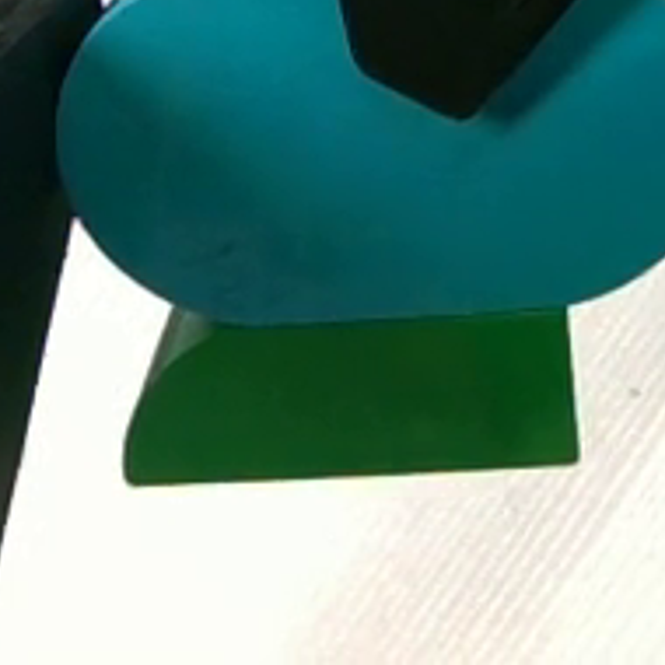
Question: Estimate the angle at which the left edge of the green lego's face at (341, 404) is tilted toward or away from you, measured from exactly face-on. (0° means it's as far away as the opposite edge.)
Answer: 11 degrees away

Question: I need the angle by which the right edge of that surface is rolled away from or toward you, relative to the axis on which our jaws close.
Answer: 7 degrees toward

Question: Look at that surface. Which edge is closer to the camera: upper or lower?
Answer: upper

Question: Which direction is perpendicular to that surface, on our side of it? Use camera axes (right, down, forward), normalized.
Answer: (-0.19, 0.27, -0.95)

